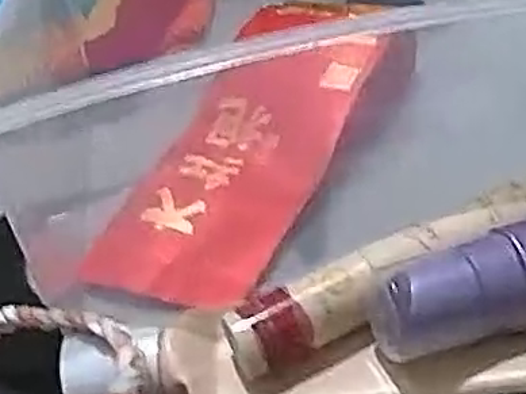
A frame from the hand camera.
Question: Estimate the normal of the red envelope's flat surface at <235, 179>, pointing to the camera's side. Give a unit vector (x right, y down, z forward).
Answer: (0.14, 0.59, -0.80)

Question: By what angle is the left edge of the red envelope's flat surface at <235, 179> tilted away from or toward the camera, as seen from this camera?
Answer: 8° toward

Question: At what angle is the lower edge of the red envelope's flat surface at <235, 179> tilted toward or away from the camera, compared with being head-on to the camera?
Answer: 35° away

